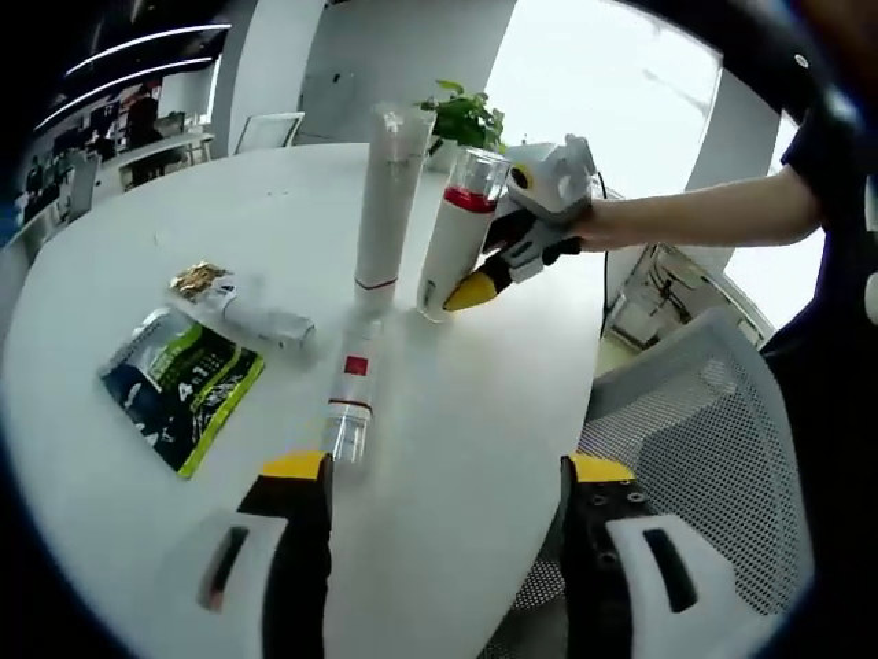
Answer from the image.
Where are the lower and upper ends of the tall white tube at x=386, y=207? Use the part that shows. x=375, y=312 and x=403, y=105
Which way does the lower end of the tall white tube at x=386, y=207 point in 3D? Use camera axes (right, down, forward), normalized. [-0.19, 0.74, 0.64]
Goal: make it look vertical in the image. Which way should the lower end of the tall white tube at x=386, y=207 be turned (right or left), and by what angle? Turn it right by 8°
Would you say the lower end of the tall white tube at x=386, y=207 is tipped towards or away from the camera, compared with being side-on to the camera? Away
